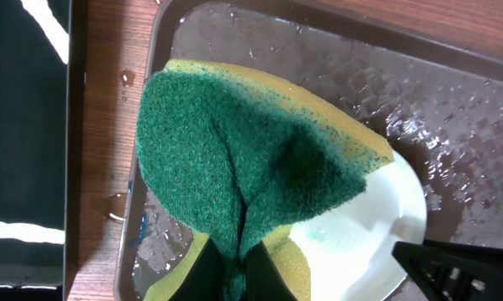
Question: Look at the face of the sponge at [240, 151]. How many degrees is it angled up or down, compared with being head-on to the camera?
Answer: Up by 8°.

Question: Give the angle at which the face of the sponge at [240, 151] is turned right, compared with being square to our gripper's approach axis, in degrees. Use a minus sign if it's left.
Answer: -7

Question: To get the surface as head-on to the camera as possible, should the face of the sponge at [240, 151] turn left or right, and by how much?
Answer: Turn it right by 5°.

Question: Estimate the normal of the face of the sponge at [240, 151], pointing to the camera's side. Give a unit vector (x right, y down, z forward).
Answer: [-0.04, -0.15, -0.99]

